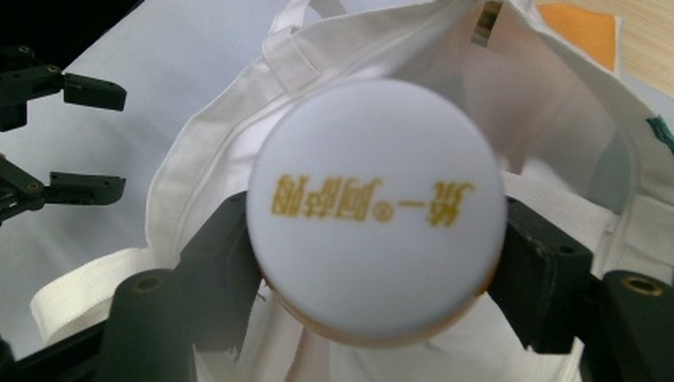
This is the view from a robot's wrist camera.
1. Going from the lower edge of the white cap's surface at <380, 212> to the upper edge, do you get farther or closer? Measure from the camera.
farther
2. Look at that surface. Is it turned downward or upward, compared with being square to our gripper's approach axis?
up
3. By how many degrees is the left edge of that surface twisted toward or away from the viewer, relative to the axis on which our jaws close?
4 deg away
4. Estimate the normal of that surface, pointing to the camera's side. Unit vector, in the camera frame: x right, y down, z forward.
(-0.06, -0.22, -0.97)
